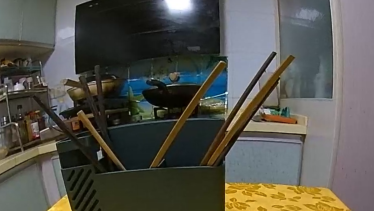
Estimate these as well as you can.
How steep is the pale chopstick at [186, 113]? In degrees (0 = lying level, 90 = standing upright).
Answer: 50 deg
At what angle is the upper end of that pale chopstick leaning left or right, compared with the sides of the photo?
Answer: right by 34 deg
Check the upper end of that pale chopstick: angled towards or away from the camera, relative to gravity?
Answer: towards
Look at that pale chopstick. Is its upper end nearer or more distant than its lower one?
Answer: nearer
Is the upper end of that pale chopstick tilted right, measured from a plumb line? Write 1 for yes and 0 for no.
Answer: 1
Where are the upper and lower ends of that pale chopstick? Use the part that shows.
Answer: [224, 61] and [152, 168]
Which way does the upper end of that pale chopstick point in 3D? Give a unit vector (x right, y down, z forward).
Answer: (0.49, -0.79, -0.37)
